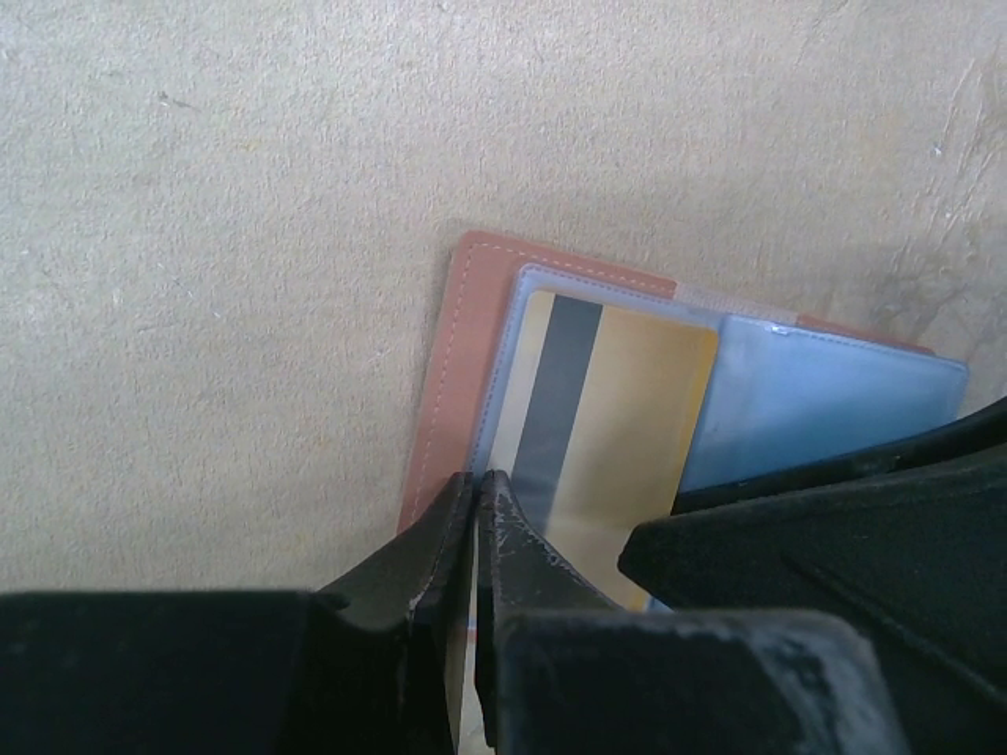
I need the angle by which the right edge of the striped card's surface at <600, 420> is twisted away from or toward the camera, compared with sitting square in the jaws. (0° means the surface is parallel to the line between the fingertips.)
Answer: 10 deg away from the camera
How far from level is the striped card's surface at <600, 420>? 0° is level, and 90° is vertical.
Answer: 7 deg
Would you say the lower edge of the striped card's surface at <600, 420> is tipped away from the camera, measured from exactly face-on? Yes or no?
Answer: Yes
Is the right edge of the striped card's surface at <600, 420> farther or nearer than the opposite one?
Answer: Farther
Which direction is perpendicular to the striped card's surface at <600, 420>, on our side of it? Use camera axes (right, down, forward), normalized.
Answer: x=0.17, y=0.18, z=-0.97
